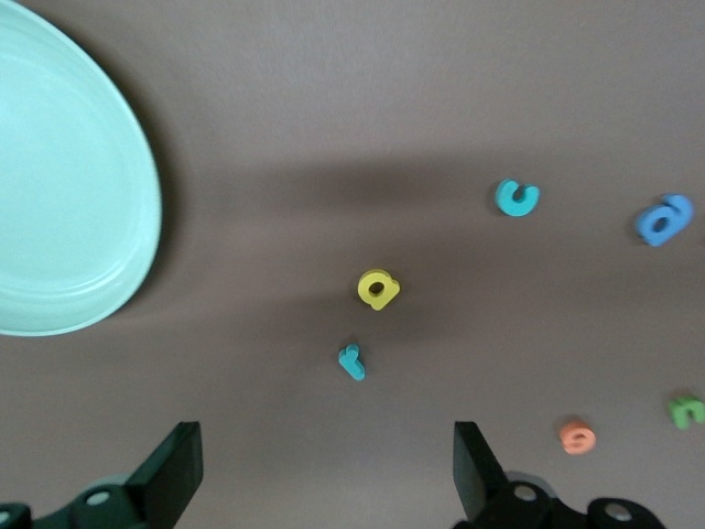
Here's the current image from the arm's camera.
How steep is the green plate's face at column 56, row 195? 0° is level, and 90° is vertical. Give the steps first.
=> Normal (right, down, forward): [-0.01, 0.33, -0.94]
Up: [0.02, 0.34, -0.94]
Result: 2°
